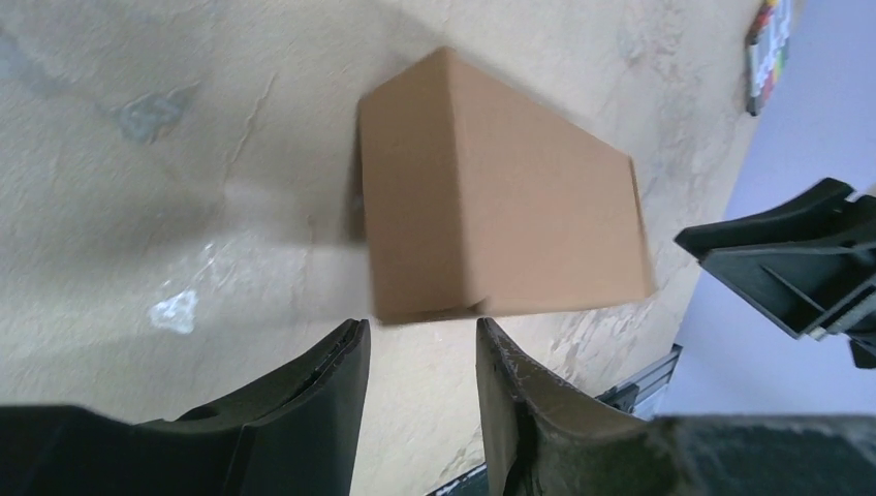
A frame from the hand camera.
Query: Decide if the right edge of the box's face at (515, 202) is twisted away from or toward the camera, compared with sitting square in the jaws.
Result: Away
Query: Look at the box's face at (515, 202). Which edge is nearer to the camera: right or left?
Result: Left
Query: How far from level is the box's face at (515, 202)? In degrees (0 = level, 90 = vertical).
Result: 28°
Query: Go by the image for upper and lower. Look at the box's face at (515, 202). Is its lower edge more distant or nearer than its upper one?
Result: Nearer
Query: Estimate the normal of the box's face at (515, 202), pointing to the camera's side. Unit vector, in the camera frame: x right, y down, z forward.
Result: [0.73, -0.16, -0.67]
